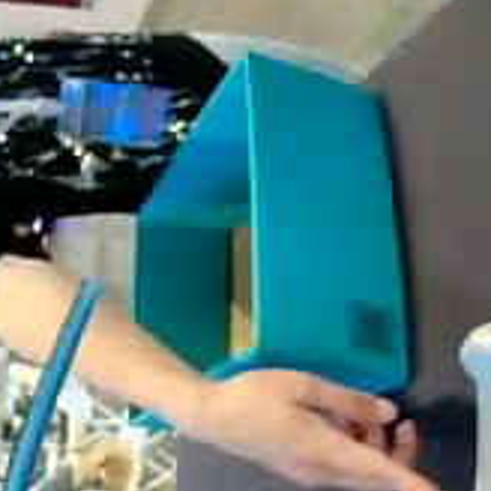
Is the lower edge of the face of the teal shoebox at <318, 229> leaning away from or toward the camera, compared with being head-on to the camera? Toward.
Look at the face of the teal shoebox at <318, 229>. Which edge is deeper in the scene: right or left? Right.
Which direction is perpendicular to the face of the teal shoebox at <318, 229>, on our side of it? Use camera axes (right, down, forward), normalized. (0.43, -0.41, -0.81)
